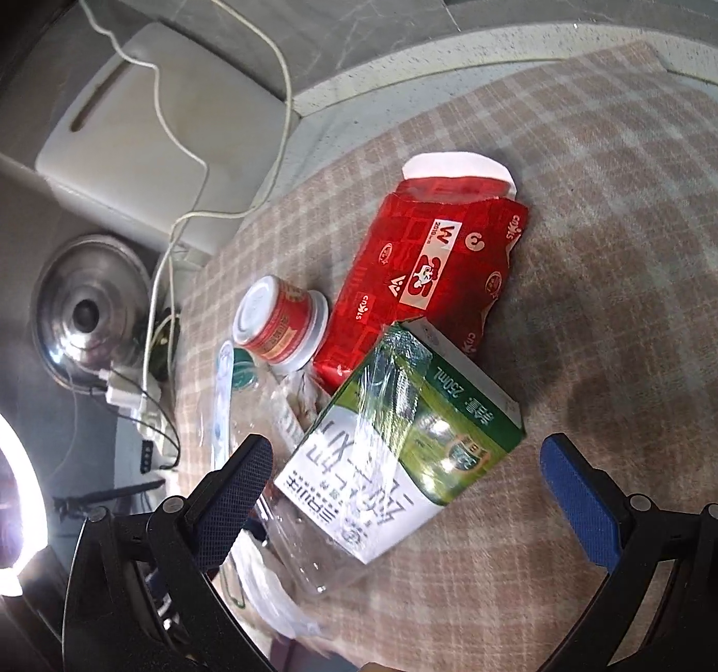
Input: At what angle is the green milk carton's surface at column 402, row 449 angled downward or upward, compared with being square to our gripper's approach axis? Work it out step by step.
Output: Normal (right, down, forward): (-0.48, 0.08, -0.87)
Fingers: (0.15, -0.23, 0.96)
Result: Up by 8°
